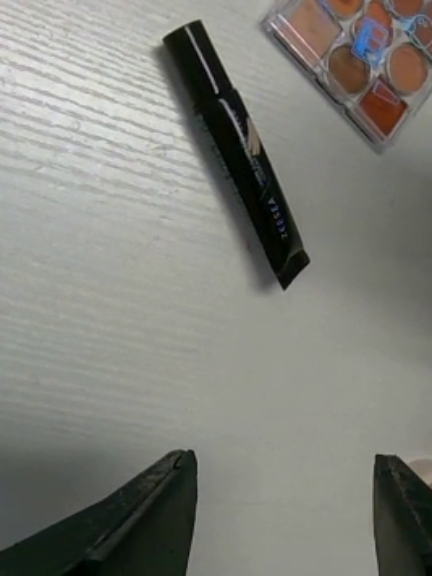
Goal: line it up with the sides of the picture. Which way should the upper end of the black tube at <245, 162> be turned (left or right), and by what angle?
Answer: Turn it right by 26 degrees.
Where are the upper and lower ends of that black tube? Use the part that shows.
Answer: <180, 28> and <301, 280>
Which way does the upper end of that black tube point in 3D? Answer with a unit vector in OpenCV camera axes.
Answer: (-0.46, -0.87, -0.18)
